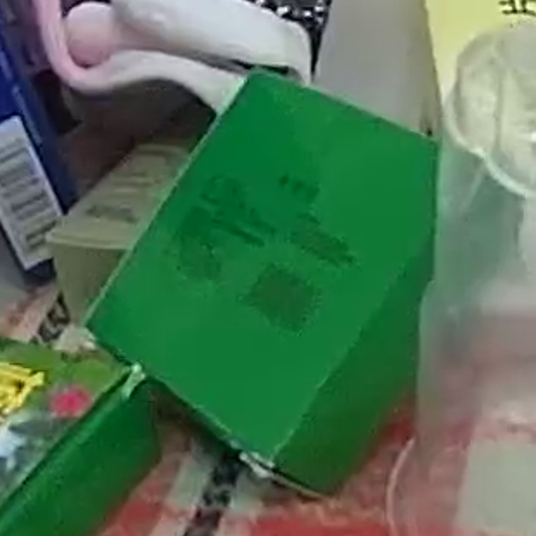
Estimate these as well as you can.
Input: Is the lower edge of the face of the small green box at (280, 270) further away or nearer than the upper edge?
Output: Nearer
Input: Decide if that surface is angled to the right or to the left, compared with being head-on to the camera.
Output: Left
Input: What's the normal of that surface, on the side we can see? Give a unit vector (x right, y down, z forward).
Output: (-0.53, -0.45, -0.72)
